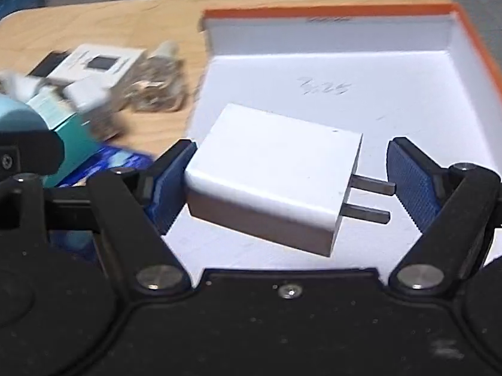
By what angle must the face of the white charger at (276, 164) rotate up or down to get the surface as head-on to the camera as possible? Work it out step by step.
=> Normal (right, down, forward): [-0.05, -0.54, -0.84]
Result: turn it down by 36 degrees
